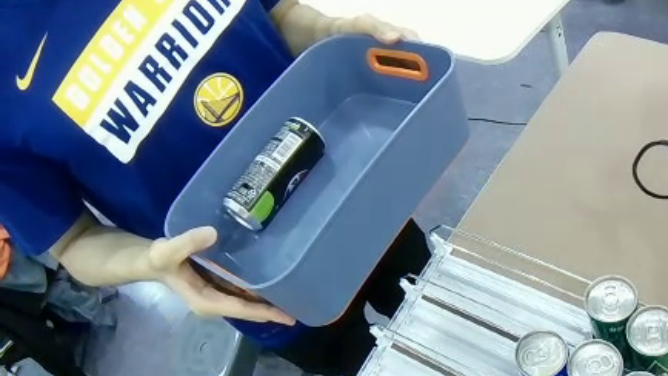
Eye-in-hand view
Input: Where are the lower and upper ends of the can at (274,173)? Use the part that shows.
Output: (237,221) and (313,126)
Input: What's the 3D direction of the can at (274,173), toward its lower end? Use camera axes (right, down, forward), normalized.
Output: [-0.59, 0.77, -0.24]
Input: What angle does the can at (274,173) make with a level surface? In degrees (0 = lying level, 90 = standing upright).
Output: 2 degrees
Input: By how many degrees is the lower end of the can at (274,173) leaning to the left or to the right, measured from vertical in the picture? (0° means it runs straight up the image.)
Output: left by 38 degrees
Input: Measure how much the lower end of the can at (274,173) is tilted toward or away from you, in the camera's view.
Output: toward by 12 degrees
